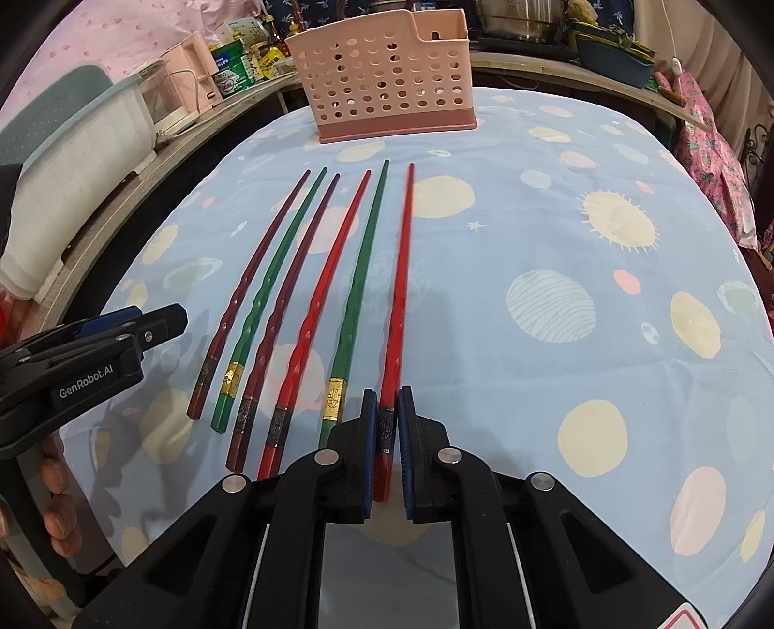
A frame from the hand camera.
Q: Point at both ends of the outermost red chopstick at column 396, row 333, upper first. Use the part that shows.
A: column 411, row 163 and column 378, row 502
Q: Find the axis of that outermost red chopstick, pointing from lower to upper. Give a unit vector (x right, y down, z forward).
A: x=0.10, y=-0.83, z=0.55
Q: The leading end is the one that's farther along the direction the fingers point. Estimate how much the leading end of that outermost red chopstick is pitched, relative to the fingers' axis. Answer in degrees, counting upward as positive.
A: 44
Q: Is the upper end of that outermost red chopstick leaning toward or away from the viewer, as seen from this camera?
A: away from the viewer
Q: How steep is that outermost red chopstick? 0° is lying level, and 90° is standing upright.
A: 1°
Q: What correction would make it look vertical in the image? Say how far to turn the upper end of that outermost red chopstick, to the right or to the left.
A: turn it to the left by 6°
